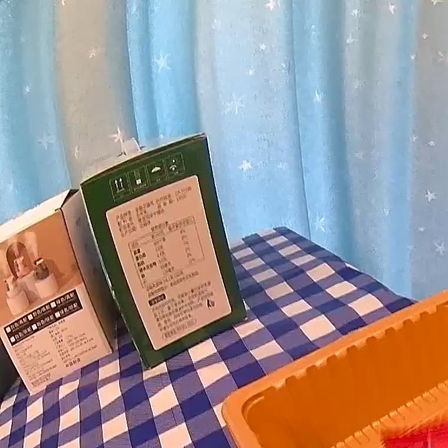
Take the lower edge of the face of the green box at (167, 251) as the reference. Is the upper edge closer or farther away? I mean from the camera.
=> closer
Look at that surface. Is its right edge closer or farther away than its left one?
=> farther away
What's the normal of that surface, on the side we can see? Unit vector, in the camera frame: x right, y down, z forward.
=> (0.29, 0.19, -0.94)
